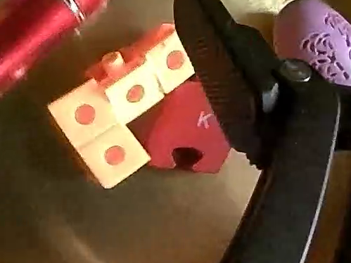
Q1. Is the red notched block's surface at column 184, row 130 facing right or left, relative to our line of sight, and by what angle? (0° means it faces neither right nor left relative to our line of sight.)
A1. right by 16 degrees

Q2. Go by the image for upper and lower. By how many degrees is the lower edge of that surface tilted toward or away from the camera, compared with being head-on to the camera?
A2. away by 1 degree

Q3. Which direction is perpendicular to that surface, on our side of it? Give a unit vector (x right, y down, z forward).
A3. [0.26, 0.02, -0.97]

